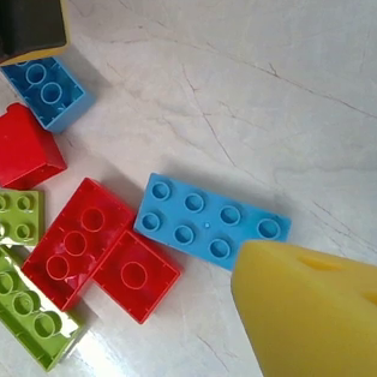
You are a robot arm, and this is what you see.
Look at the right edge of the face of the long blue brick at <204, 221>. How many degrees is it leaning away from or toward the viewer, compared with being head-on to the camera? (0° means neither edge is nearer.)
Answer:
6° toward
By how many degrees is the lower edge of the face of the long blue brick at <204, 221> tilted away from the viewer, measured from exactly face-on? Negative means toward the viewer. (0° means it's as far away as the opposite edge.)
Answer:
0
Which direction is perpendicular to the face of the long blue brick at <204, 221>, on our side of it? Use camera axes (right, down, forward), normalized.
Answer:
(-0.13, -0.07, -0.99)
